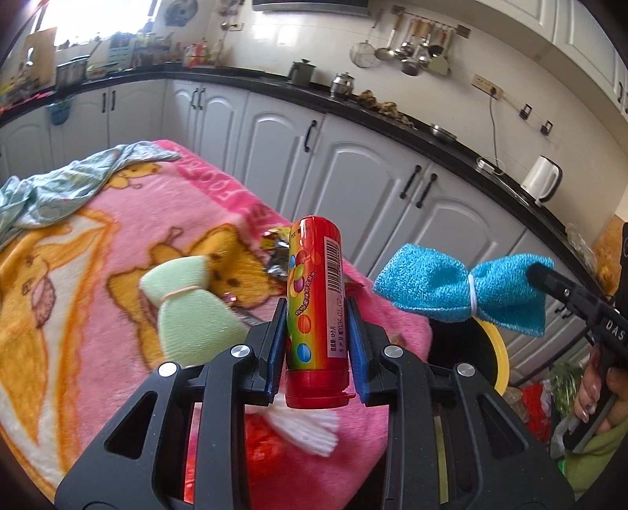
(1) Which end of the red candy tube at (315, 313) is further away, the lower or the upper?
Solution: upper
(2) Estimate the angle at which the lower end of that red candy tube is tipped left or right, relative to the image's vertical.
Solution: right by 1 degree
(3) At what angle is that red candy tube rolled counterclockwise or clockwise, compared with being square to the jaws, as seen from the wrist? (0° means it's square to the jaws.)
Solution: counterclockwise by 2 degrees
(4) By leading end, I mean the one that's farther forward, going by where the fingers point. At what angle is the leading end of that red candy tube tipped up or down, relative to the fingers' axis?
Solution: up by 49 degrees
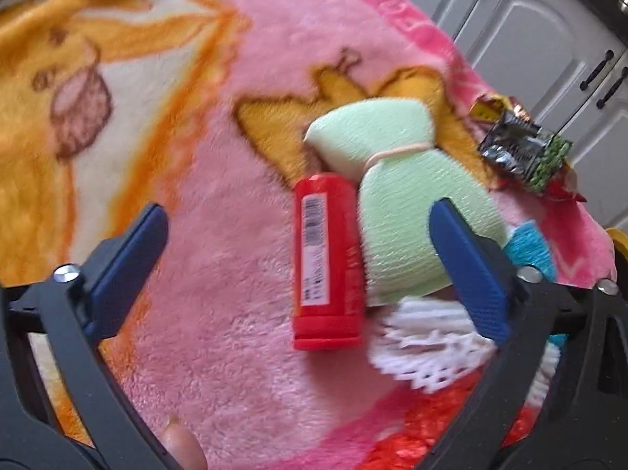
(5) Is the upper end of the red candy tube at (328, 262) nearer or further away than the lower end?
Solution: further away
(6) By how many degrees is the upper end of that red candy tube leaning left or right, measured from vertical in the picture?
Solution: left by 2 degrees
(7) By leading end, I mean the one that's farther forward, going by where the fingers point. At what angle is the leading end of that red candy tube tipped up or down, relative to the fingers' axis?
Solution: up by 34 degrees
